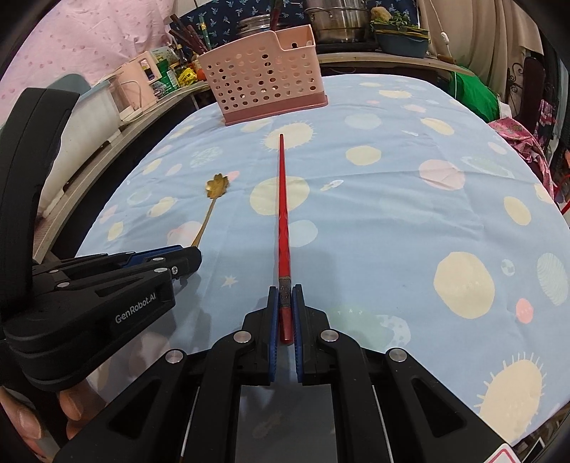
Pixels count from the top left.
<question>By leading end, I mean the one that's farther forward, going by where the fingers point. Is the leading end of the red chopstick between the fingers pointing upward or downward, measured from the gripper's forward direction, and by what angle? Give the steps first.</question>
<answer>Ends: upper (280, 134); lower (287, 344)
Axis, lower to upper (right, down, forward): (-0.03, -0.74, 0.67)
Fingers: (0.00, -0.22, 0.98)
Result: up by 35°</answer>
